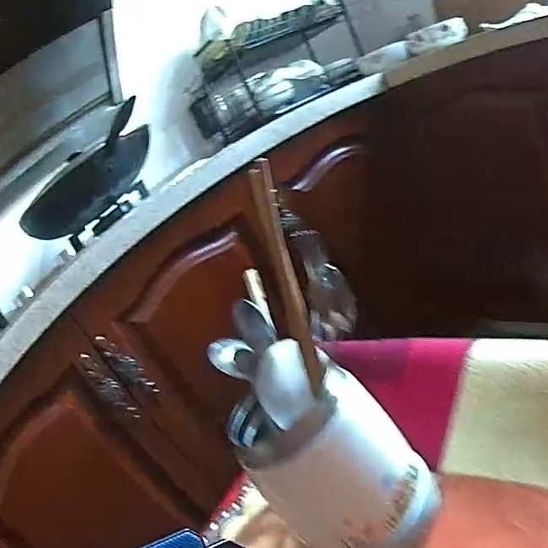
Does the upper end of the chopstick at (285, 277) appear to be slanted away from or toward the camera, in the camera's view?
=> Toward the camera.
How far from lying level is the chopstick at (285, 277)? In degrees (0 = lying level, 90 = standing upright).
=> 75°.
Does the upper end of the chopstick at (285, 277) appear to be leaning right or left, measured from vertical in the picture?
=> Left.
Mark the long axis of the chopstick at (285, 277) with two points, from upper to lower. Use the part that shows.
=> (254, 160) and (323, 394)
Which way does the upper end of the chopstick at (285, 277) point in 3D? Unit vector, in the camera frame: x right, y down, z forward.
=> [-0.32, -0.94, -0.14]
